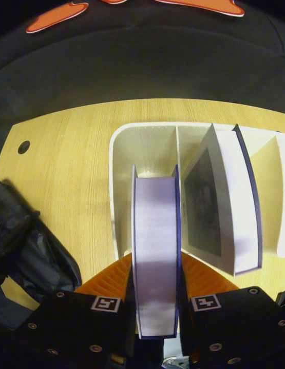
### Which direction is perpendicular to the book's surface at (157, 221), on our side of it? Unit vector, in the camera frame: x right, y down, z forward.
x=-0.10, y=-0.33, z=-0.94

